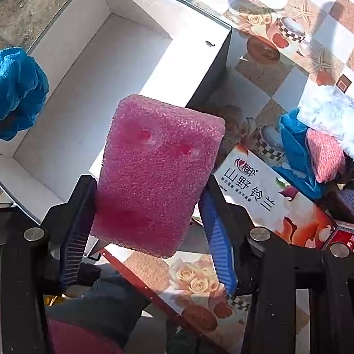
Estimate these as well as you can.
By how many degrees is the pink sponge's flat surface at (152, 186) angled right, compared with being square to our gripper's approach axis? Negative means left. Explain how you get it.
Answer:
Normal (right, down, forward): [-0.04, 0.33, -0.94]
Fingers: [-0.10, -0.48, 0.87]
Result: -8
